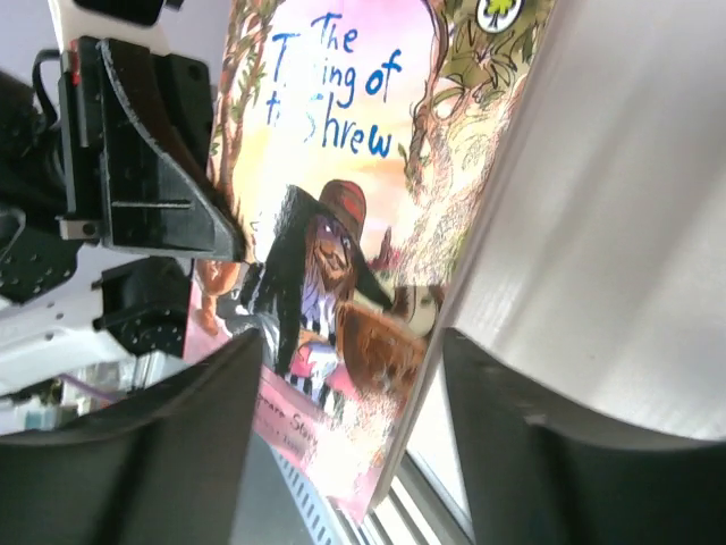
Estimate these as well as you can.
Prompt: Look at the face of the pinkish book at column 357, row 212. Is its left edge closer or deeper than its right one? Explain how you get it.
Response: Normal (right, down, forward): x=-0.61, y=0.12, z=-0.78
Result: Deeper

